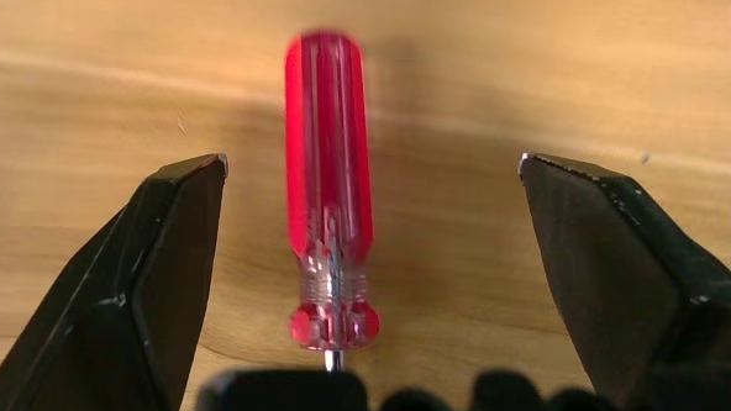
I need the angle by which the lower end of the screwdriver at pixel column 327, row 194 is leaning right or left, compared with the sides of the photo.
Right by 2°
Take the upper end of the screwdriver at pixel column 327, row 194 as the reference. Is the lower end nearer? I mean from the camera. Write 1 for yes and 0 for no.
1
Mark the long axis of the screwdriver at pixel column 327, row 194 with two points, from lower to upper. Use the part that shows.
column 332, row 370 and column 323, row 31
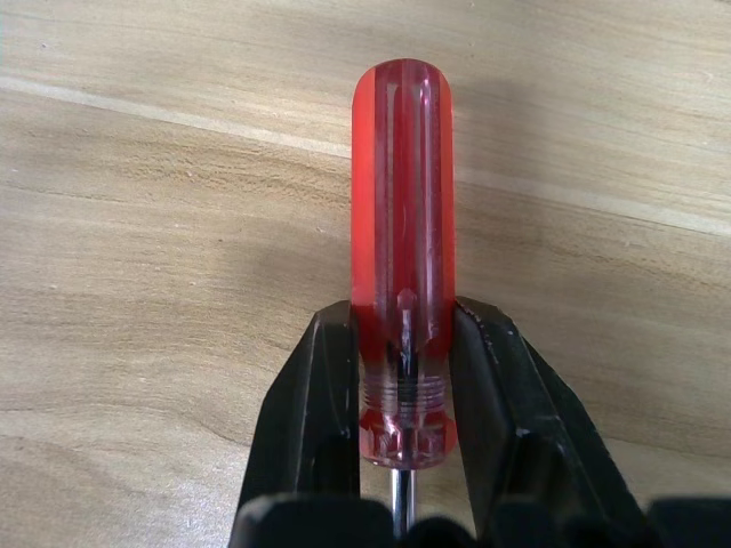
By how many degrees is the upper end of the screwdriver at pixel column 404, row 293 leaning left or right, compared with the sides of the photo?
0°
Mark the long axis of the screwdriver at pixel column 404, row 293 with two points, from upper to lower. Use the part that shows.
column 401, row 59 and column 405, row 536
